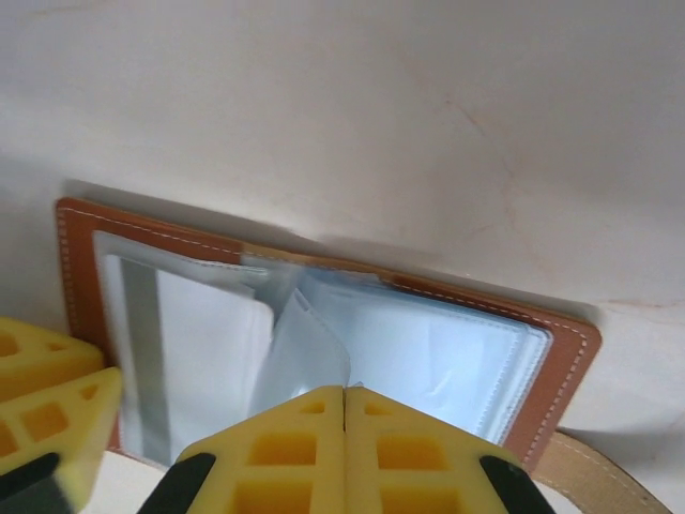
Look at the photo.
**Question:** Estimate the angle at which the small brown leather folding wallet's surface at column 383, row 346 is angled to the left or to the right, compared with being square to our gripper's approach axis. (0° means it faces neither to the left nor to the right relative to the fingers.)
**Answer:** 5° to the left

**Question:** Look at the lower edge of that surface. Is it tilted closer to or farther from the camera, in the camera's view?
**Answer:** farther from the camera

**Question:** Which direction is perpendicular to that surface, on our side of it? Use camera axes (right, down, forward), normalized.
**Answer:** [-0.09, 0.39, -0.92]

